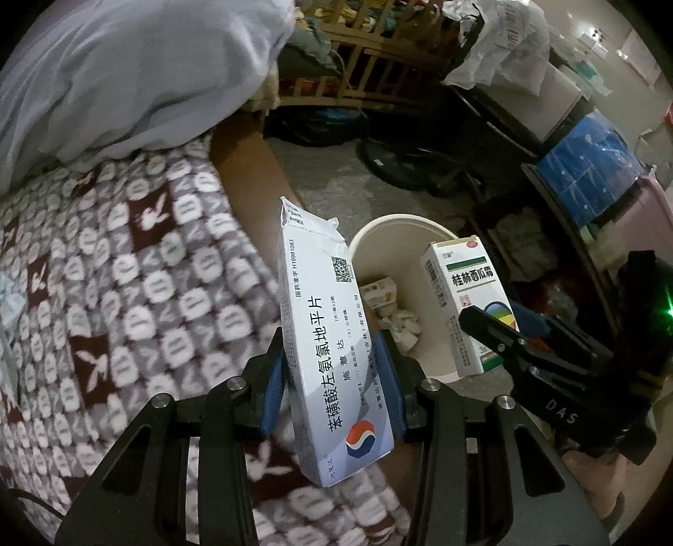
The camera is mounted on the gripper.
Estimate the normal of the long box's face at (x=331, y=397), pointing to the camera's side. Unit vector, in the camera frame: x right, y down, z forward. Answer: x=0.62, y=-0.31, z=-0.72
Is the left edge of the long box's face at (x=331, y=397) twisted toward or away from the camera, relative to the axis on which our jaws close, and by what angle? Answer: 37 degrees toward
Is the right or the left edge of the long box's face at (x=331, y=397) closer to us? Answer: left
